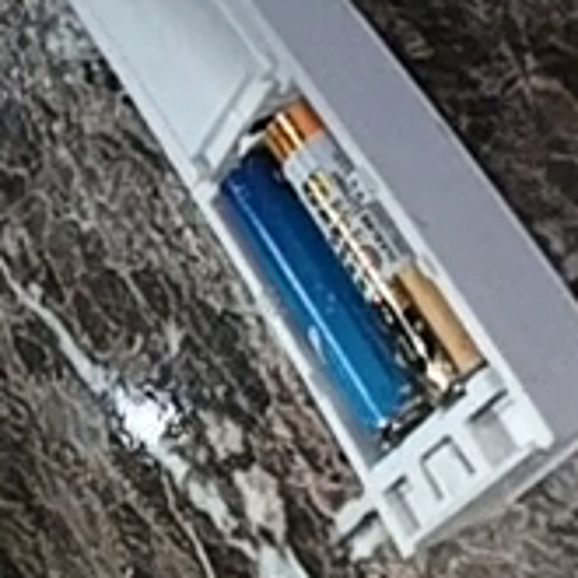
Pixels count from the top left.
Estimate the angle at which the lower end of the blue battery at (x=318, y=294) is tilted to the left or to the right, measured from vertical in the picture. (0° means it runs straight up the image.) 32° right
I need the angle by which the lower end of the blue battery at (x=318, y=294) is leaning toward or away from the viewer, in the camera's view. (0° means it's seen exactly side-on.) 20° toward
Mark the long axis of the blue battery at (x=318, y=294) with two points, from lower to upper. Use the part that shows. (x=397, y=425) and (x=237, y=165)
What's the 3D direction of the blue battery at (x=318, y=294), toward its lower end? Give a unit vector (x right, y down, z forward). [0.50, 0.79, -0.36]
